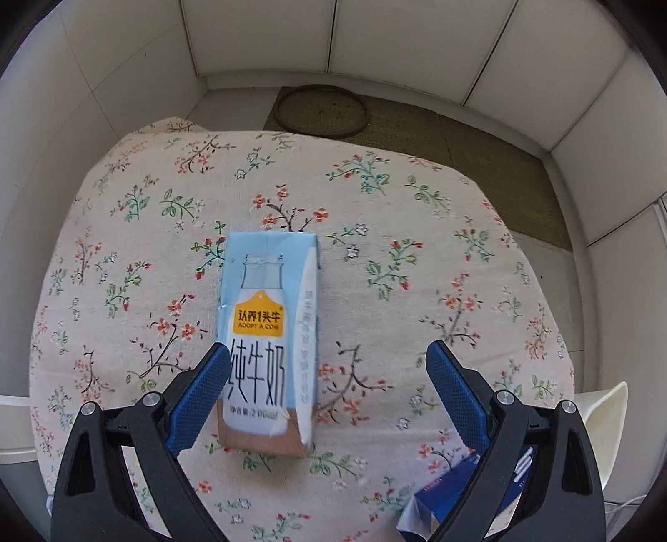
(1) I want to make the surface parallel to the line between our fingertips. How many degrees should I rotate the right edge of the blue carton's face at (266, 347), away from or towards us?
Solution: Turn it 2° away from us.
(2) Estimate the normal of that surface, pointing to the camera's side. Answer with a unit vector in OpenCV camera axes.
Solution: x=-0.01, y=-0.27, z=-0.96
